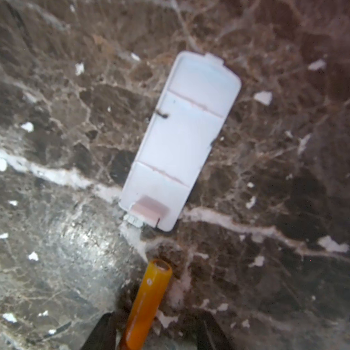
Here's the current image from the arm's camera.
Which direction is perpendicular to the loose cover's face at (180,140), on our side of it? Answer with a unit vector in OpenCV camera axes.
[-0.05, 0.06, -1.00]

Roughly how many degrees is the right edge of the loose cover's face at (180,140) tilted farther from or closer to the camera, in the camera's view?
Closer by 1°

